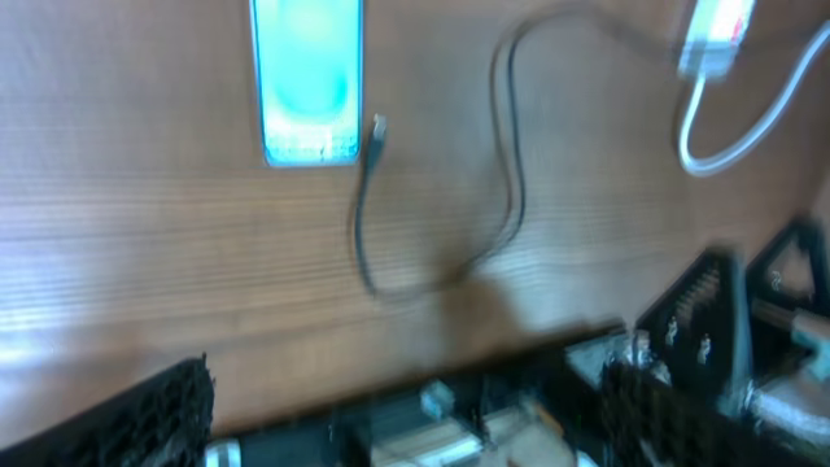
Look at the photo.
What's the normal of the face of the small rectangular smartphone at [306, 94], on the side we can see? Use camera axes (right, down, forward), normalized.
x=0.39, y=0.37, z=-0.84
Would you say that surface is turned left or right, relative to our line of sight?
Right.
